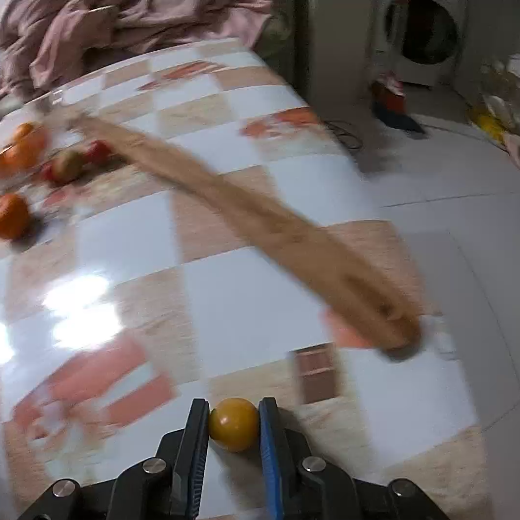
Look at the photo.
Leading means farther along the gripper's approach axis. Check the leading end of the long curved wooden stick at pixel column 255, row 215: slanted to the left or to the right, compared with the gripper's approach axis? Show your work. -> Ends: left column 76, row 117; right column 414, row 345
Axis, right to left (right, down, forward): (-0.72, -0.57, 0.38)
Fingers: (-0.09, -0.02, 1.00)
Result: left
